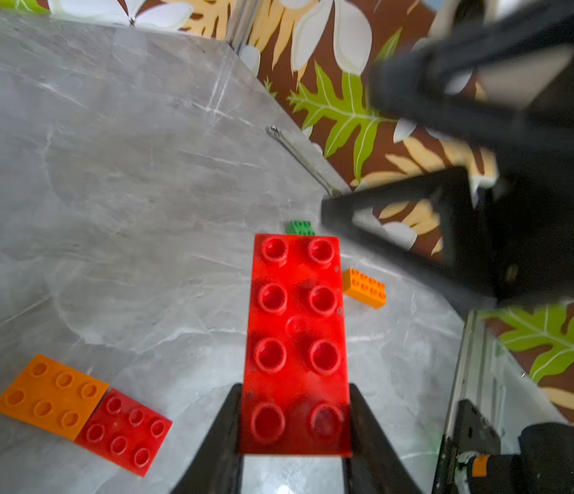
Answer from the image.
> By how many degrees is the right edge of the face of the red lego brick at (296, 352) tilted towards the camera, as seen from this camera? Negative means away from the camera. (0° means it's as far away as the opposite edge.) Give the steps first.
Normal (right, down, forward): [0.09, -0.43, -0.90]
Result: -7
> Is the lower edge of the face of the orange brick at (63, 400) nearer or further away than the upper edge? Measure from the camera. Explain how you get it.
Normal (right, down, forward): [0.50, -0.53, -0.68]
Result: nearer
